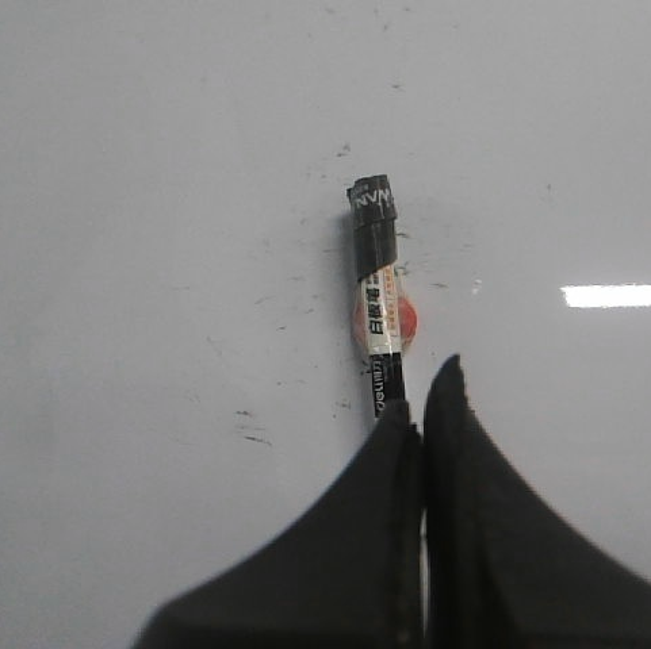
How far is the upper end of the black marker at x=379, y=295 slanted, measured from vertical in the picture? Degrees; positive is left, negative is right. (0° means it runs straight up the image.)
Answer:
5
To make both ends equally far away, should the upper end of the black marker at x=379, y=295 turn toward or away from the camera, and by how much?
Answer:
Turn it toward the camera by 3 deg
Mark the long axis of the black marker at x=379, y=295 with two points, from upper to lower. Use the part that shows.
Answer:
x=369, y=176 and x=389, y=414
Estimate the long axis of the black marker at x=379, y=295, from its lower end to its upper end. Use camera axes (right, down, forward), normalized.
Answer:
x=-0.08, y=-1.00, z=0.01
